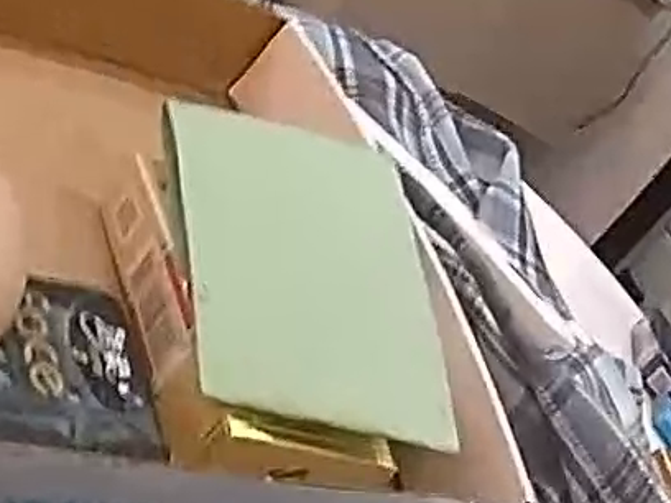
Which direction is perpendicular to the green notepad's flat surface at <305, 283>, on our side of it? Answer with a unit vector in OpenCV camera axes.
x=0.42, y=-0.63, z=-0.66
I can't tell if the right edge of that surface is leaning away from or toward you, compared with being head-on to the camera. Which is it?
away from me
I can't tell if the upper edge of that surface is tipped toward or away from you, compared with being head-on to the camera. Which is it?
away from me
